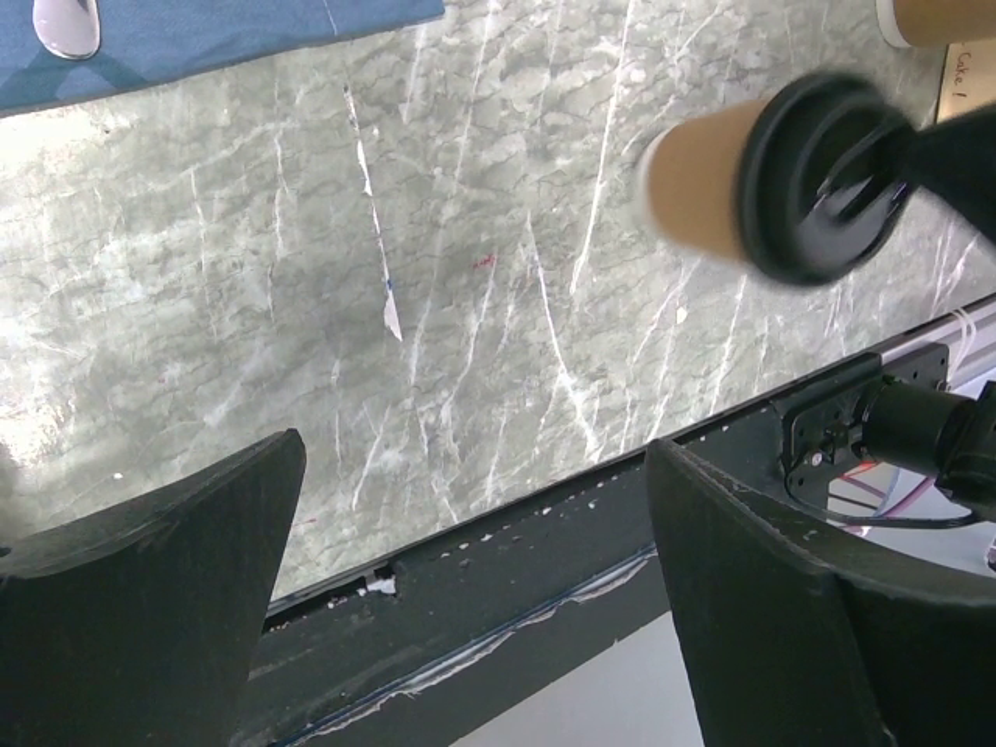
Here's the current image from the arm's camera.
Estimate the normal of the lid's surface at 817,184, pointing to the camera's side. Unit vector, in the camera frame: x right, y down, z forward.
(0.36, 0.31, -0.88)

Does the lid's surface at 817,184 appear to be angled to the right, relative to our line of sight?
yes

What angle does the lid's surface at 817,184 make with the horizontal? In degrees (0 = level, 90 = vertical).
9°

